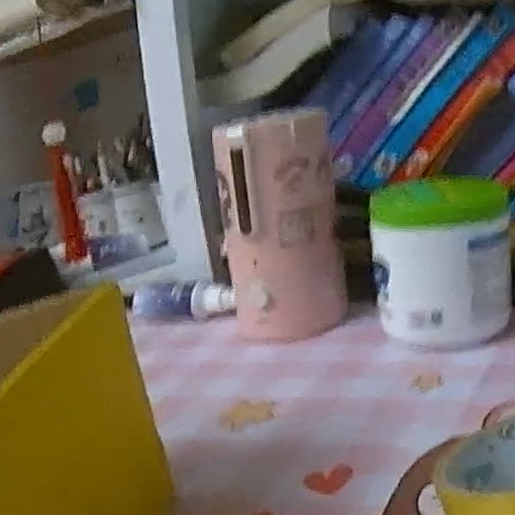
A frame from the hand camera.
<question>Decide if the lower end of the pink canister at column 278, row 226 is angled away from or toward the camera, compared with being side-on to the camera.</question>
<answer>Away from the camera.</answer>
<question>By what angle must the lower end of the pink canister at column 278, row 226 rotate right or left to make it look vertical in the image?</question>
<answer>Turn it left by 7 degrees.</answer>
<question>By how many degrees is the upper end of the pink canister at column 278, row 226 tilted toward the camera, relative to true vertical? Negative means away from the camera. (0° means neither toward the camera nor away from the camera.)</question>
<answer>-1</answer>
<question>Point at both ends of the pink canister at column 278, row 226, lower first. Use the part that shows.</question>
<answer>column 295, row 339 and column 266, row 112</answer>
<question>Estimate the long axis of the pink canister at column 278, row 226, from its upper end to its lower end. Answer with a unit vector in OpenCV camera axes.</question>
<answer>[0.18, 0.96, 0.24]</answer>
